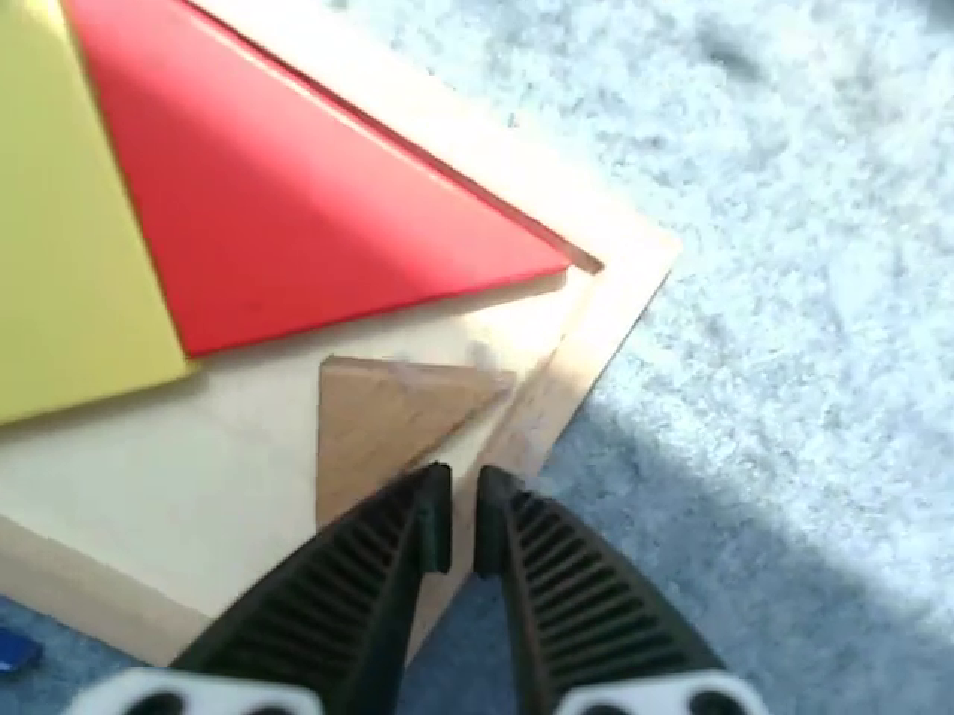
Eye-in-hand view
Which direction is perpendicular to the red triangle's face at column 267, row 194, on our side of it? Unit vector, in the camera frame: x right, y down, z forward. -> (-0.02, 0.23, -0.97)
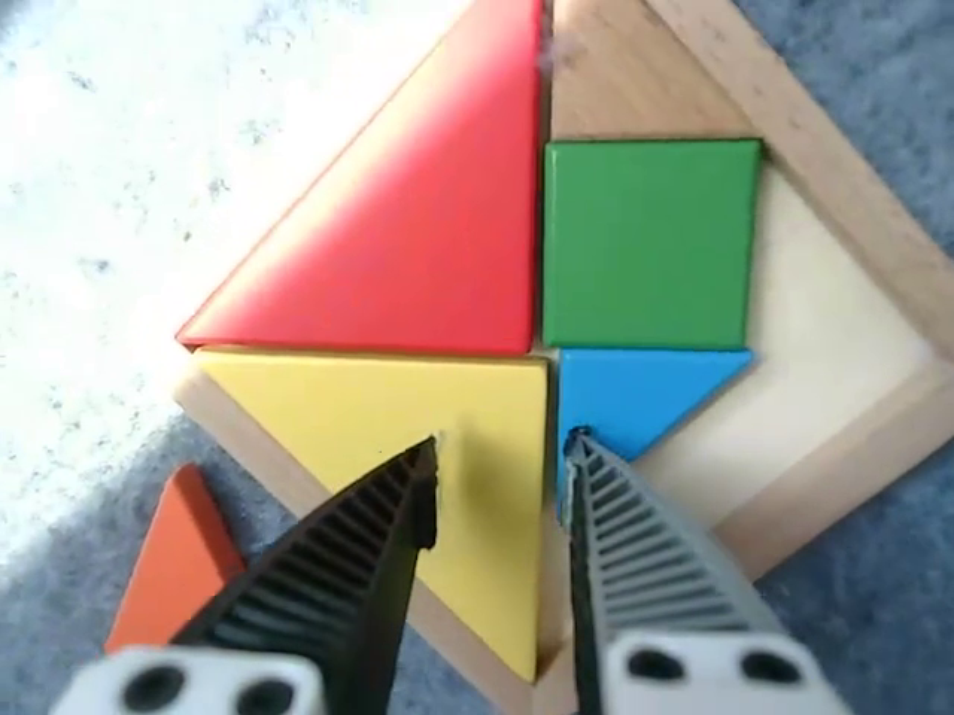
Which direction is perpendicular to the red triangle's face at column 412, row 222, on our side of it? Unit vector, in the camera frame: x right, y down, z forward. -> (-0.13, 0.22, -0.97)
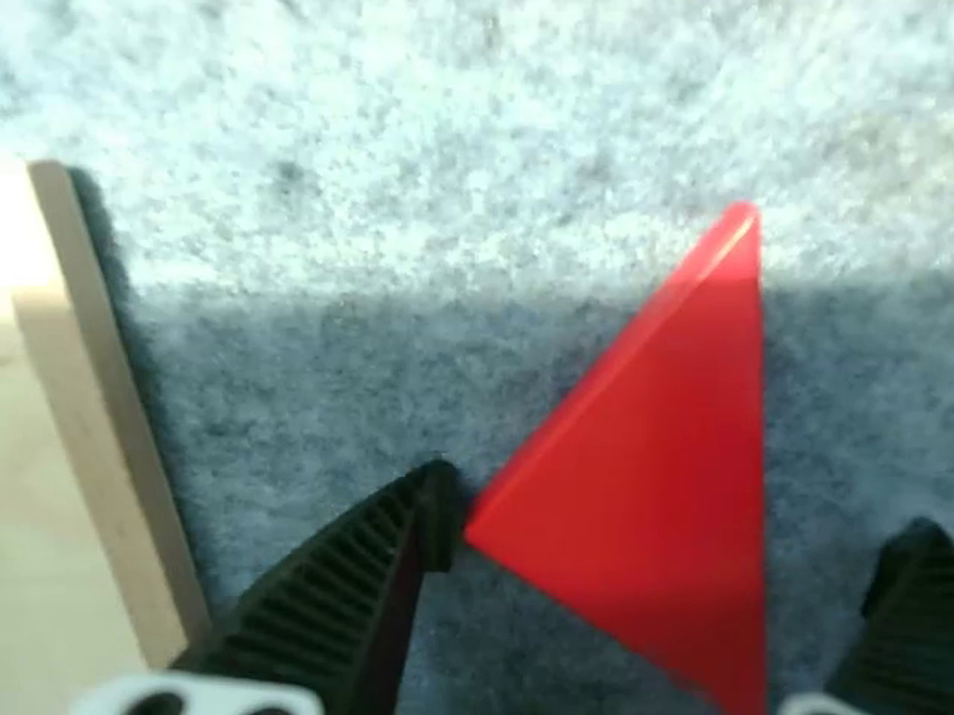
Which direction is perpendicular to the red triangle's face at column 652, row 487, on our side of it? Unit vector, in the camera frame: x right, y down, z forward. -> (-0.01, 0.36, -0.93)
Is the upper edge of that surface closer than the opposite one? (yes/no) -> yes
